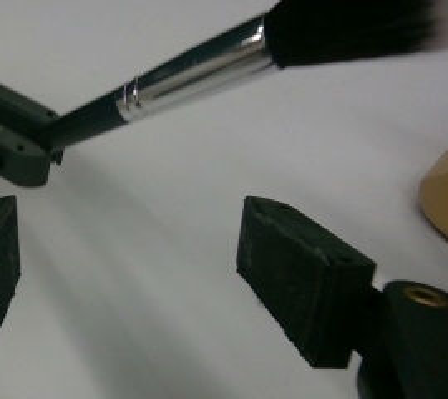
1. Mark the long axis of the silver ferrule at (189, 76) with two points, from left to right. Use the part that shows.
(117, 106) and (271, 41)
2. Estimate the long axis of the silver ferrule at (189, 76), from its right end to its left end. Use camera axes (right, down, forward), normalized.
(-0.87, 0.11, 0.48)
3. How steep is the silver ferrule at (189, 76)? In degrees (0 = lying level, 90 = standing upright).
31°.
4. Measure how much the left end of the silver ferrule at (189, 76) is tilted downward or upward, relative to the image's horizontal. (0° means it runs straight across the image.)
Down by 23°.
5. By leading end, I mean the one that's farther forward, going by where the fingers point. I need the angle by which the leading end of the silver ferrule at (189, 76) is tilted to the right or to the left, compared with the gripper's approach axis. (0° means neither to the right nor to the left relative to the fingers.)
Left by 44°.
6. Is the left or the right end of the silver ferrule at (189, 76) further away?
Left.
